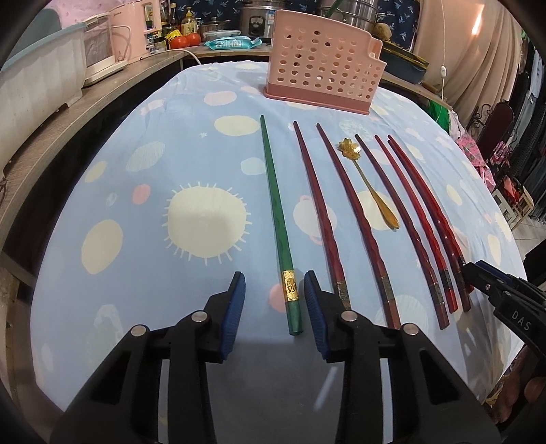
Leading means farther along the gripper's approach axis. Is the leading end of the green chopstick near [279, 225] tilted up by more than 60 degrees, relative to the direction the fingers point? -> no
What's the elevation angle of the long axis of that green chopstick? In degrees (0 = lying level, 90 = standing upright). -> 0 degrees
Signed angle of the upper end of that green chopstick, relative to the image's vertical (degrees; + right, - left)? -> -9
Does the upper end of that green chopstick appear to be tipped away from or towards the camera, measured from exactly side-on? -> away
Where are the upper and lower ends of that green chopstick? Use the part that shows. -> [261, 115] and [296, 335]
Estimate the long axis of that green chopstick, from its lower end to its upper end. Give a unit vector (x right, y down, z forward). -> [-0.11, -0.82, 0.56]
